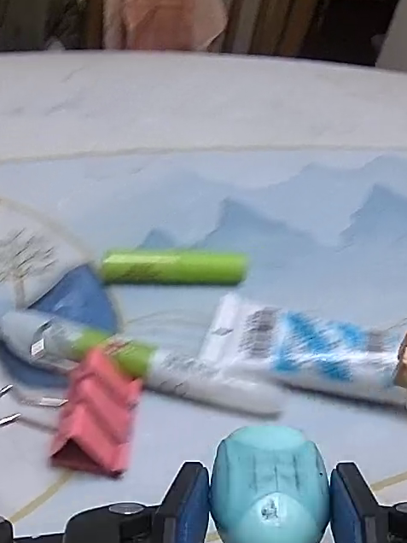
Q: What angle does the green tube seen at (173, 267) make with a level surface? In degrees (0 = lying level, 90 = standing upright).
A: 1 degree
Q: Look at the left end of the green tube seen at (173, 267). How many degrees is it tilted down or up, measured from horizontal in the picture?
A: 3 degrees up
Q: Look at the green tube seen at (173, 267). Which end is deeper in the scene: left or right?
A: the right end
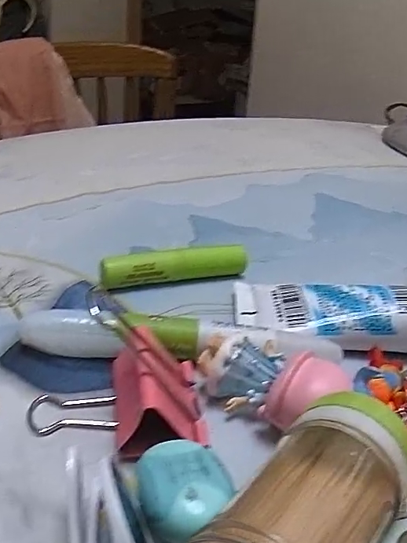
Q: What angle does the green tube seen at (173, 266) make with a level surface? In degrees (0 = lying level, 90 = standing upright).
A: 0 degrees
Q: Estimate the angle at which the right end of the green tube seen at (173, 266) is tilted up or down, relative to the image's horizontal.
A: 7 degrees up
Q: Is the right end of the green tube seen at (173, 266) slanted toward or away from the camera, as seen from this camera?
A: away from the camera
